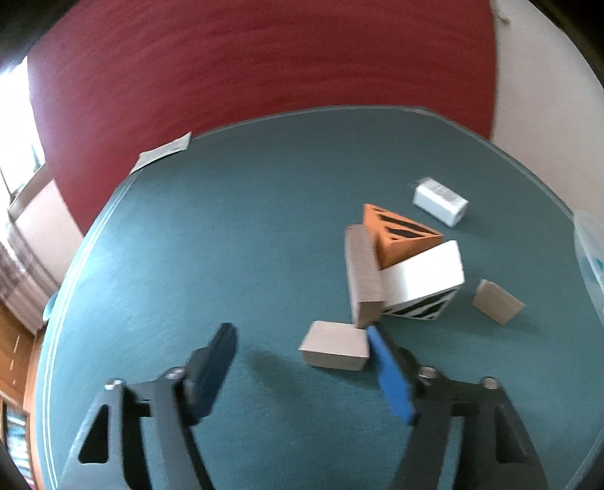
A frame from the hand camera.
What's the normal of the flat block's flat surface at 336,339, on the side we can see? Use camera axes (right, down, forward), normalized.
(-0.06, -0.89, -0.45)
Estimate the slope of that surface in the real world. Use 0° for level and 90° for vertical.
18 degrees
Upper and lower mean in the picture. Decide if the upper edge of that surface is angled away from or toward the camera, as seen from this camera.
away from the camera
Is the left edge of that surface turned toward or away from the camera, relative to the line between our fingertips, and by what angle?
4 degrees away from the camera
